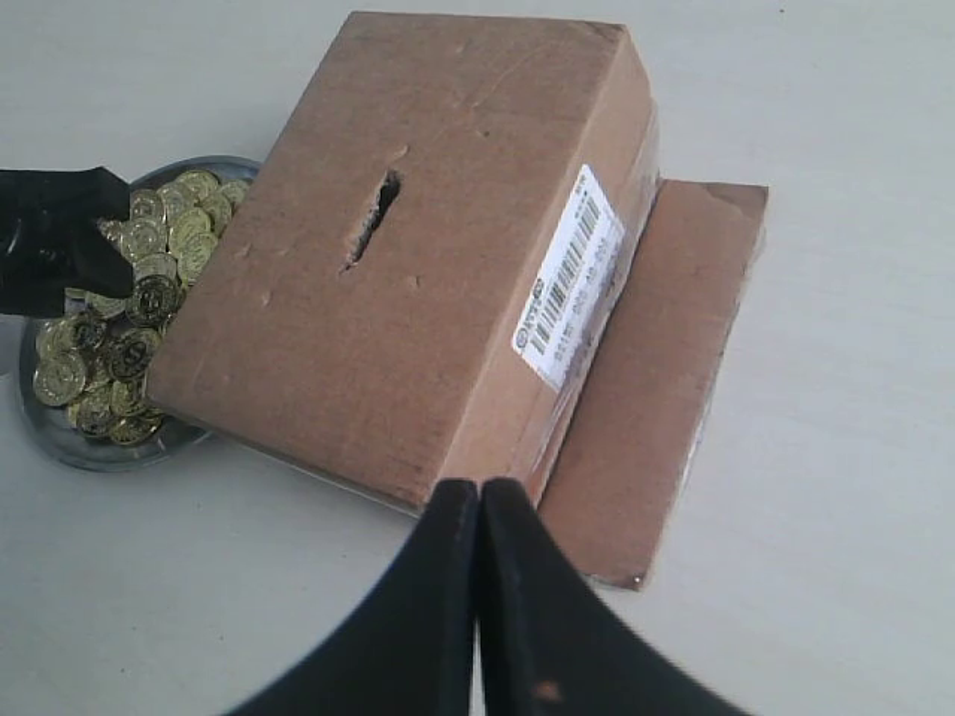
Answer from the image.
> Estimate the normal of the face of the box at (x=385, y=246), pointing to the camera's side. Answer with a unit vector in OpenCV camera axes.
x=-0.31, y=-0.38, z=-0.87
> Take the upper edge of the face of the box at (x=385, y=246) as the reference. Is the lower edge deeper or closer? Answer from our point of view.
closer
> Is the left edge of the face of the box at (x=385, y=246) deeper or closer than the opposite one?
deeper
